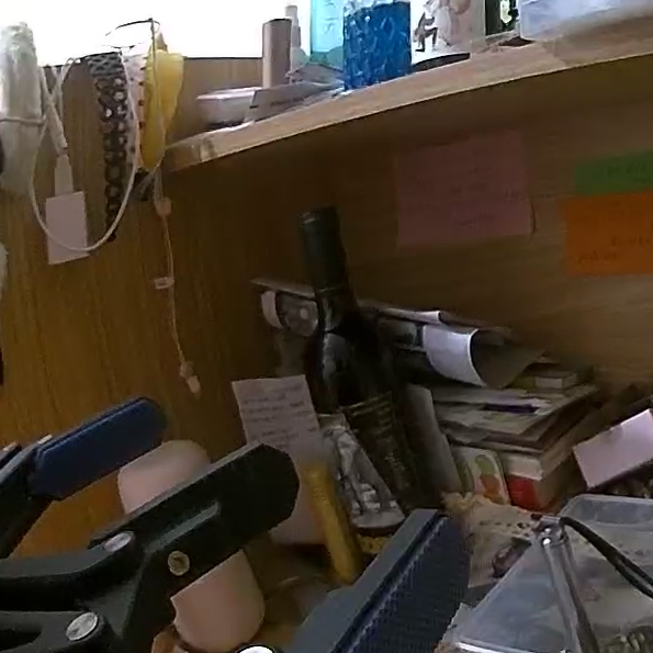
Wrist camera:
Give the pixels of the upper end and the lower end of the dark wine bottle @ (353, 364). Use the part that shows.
(307, 211) and (412, 513)
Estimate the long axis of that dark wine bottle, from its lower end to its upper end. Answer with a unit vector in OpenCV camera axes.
x=-0.33, y=-0.94, z=0.07
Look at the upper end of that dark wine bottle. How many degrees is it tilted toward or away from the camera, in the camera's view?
0°.
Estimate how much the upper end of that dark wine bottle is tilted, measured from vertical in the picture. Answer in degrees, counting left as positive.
19
